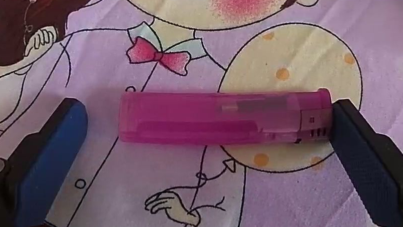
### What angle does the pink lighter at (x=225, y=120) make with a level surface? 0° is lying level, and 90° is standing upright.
1 degree.

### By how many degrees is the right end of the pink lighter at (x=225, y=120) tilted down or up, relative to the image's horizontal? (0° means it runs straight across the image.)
2 degrees up.

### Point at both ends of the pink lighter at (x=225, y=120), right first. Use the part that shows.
(x=332, y=111) and (x=118, y=120)

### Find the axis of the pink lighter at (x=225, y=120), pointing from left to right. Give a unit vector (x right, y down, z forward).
x=1.00, y=-0.02, z=0.02

